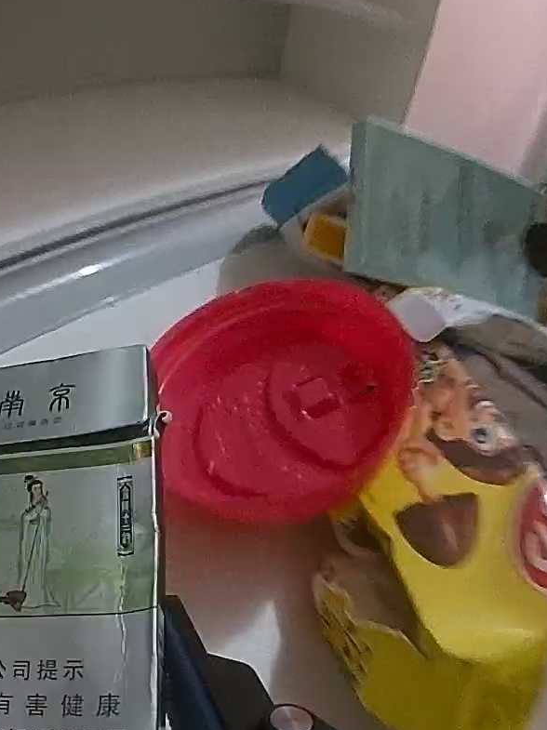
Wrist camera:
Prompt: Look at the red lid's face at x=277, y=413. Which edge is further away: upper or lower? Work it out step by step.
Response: Normal (right, down, forward): (-0.05, -0.67, -0.74)
Result: The upper edge

